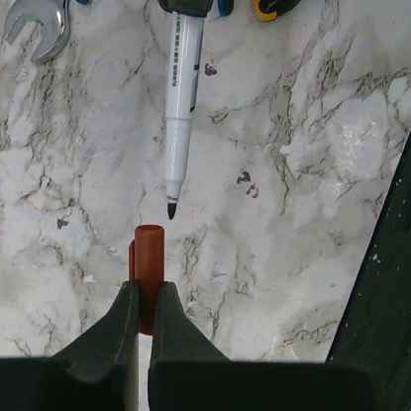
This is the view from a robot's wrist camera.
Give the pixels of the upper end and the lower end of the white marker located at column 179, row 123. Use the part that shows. column 189, row 14 and column 170, row 218
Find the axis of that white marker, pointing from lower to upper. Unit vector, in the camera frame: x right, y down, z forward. [0.12, -0.96, -0.26]
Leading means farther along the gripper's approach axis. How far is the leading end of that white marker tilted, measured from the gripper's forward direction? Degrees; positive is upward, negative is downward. 61
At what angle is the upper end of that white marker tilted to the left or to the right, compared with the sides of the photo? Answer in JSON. {"direction": "right", "degrees": 5}
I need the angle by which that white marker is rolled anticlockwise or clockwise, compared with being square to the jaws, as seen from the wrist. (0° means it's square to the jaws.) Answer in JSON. {"direction": "clockwise", "degrees": 6}
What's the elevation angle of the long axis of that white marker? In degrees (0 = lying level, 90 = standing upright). 19°.
